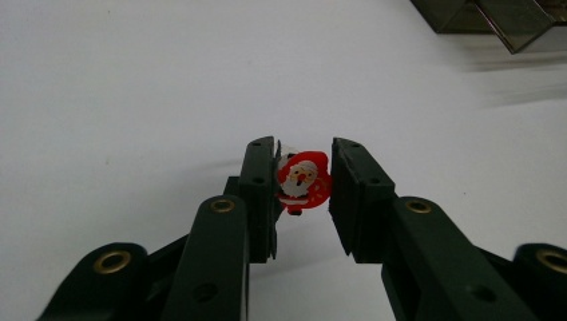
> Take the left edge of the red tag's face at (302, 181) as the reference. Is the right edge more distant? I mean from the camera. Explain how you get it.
Normal (right, down, forward): (0.14, 0.21, -0.97)
Result: Yes.
